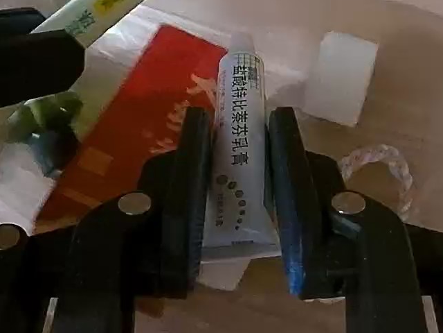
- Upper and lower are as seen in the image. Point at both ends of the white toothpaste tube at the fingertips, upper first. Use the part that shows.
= (x=243, y=34) and (x=232, y=260)
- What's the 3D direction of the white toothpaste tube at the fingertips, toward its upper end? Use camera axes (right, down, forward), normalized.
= x=0.06, y=-0.91, z=0.40
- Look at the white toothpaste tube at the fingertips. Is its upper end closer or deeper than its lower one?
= deeper
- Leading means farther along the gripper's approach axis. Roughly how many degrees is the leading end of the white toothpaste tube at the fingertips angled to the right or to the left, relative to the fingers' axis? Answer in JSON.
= {"direction": "right", "degrees": 3}
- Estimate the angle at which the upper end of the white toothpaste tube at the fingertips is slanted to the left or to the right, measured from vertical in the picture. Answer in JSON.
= {"direction": "right", "degrees": 3}
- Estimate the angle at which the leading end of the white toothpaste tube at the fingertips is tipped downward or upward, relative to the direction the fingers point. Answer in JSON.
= {"direction": "up", "degrees": 32}
